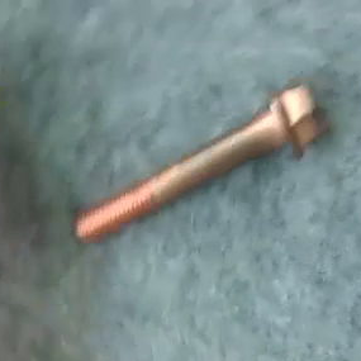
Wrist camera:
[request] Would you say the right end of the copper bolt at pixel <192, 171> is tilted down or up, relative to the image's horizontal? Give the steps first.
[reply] Ends: right <318, 105>; left <75, 232>
Result: up
